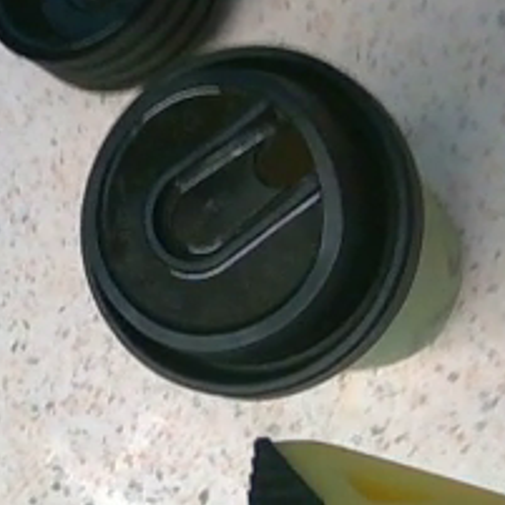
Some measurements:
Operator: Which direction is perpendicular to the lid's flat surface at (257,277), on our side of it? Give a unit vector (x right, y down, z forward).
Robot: x=-0.42, y=-0.13, z=-0.90
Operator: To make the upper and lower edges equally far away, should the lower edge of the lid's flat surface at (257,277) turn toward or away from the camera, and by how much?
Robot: turn it 7 degrees away from the camera
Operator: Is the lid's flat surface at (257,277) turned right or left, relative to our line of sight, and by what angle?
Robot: 25 degrees left
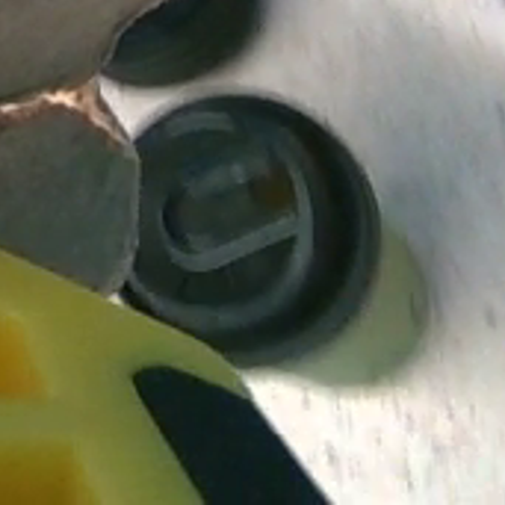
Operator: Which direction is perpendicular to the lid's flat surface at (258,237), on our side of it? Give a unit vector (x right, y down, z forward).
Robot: x=-0.35, y=-0.24, z=-0.90
